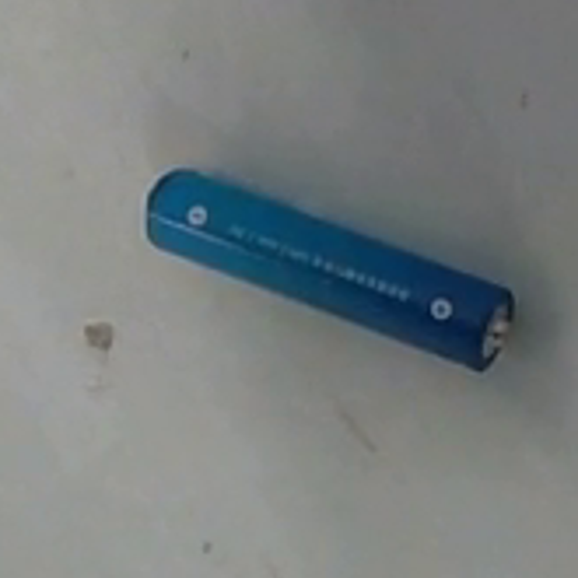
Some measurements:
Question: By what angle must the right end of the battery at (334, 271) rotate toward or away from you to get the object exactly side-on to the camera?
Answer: turn it 24° away from me

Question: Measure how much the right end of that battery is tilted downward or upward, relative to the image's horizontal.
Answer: 21° down

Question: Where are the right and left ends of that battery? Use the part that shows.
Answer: (506, 339) and (148, 198)

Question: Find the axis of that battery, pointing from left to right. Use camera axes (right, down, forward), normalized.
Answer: (0.84, 0.33, -0.43)

